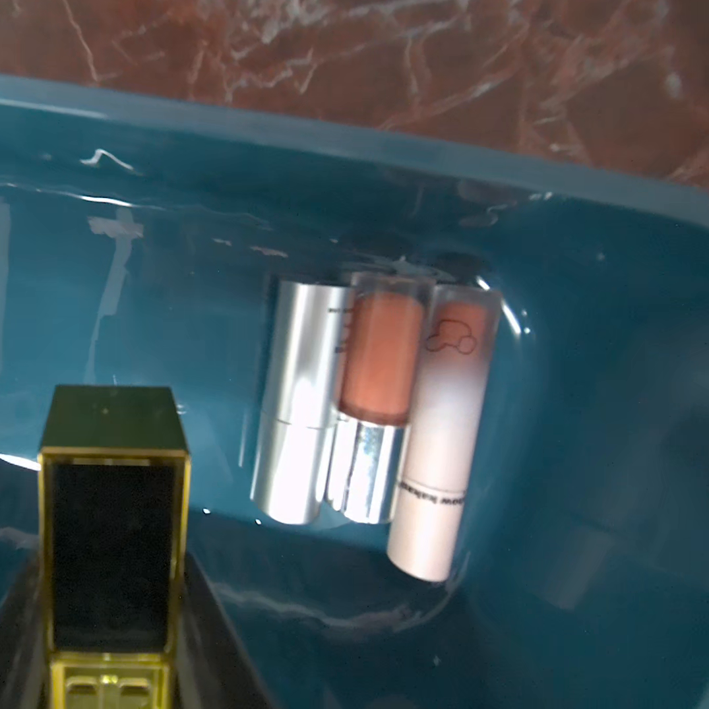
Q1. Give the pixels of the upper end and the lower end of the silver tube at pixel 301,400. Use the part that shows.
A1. 320,284 and 282,522

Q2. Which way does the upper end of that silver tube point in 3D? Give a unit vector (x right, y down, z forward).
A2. [0.18, -0.97, -0.17]

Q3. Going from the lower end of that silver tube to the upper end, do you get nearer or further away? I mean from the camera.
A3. nearer

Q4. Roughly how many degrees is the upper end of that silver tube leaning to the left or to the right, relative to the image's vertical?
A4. to the right by 9 deg

